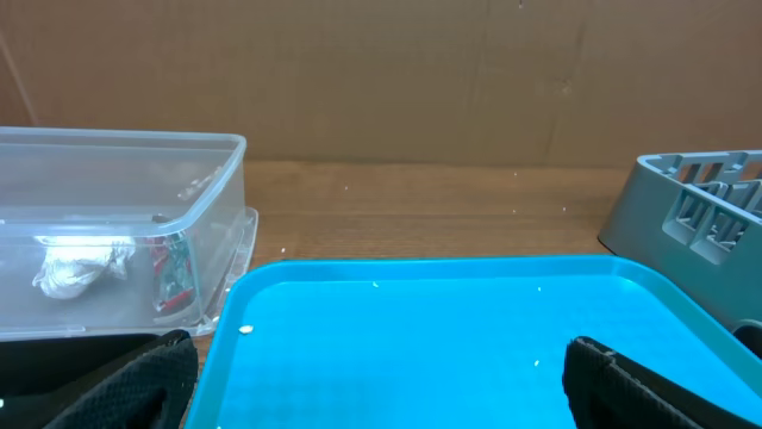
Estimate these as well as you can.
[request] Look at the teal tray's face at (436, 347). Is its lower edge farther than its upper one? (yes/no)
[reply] no
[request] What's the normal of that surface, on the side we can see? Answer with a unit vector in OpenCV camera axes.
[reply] [0.06, -0.86, -0.51]
